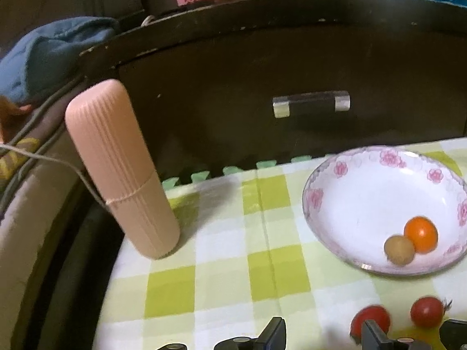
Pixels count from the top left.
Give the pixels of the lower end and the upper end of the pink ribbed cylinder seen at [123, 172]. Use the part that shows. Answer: [167, 253] and [89, 88]
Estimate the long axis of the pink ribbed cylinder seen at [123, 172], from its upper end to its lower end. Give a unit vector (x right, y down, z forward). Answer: x=0.21, y=0.79, z=0.57
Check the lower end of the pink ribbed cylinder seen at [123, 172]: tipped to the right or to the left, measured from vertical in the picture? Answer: to the right
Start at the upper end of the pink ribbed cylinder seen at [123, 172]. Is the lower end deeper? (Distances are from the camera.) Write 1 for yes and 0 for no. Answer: 1
